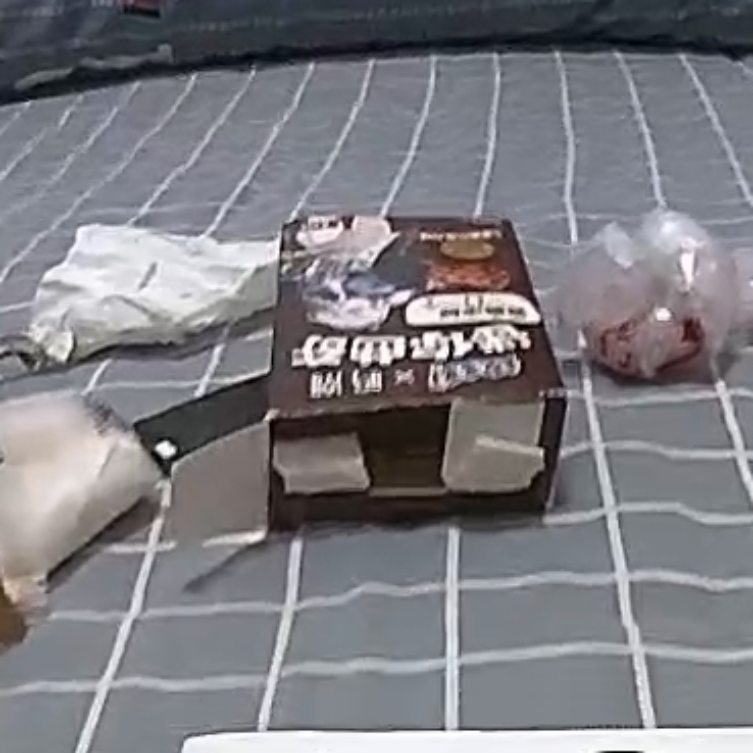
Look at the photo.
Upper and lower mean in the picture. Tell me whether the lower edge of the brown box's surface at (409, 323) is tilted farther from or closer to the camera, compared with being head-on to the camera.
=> closer to the camera
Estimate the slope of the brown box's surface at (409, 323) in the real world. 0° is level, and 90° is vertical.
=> 5 deg
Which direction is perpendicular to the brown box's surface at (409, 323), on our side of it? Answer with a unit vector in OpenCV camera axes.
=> (-0.05, -0.86, -0.51)
